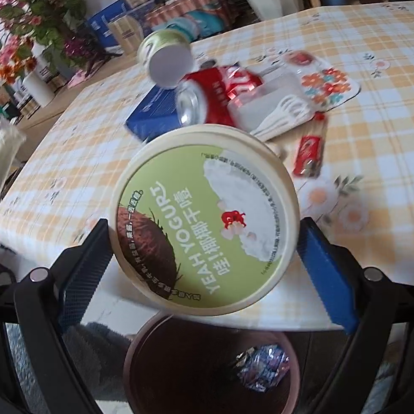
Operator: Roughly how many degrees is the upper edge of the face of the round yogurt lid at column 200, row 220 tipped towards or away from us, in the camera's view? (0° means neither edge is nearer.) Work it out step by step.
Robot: Normal (right, down, forward): [-0.14, 0.21, -0.97]
Result: 15° towards
